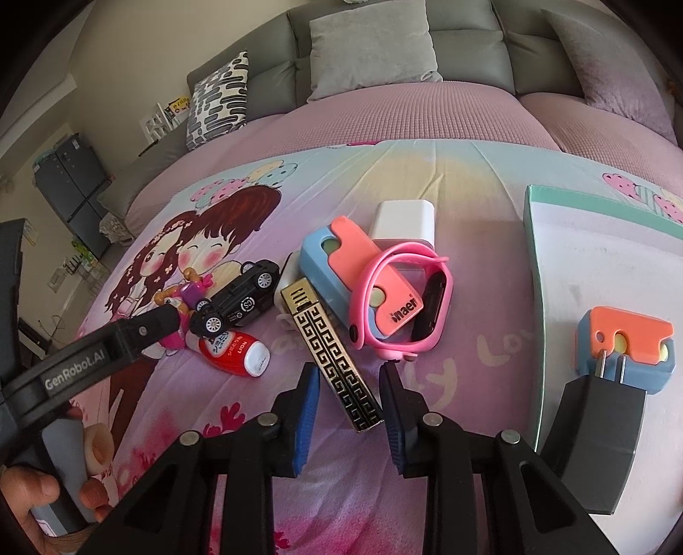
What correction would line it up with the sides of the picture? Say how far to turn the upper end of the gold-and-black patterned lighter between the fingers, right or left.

Turn it right by 29 deg

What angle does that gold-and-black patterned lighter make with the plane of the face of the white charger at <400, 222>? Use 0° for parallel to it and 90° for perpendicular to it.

22 deg

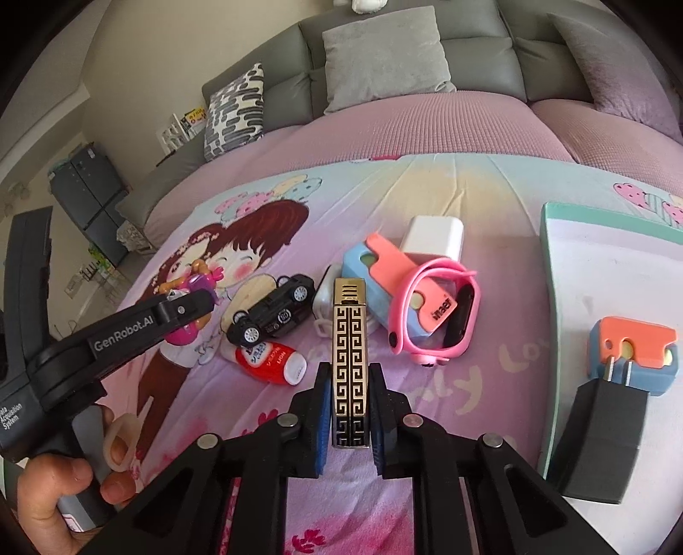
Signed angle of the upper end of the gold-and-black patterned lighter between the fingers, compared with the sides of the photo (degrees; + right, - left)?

-1

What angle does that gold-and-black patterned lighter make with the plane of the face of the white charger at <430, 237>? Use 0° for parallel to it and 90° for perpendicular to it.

10 deg

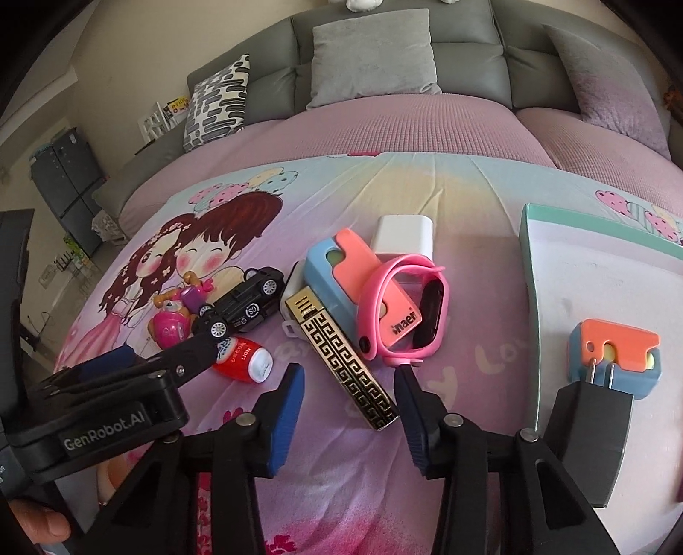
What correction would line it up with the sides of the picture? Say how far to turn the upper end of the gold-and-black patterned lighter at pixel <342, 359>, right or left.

Turn it right by 36 deg

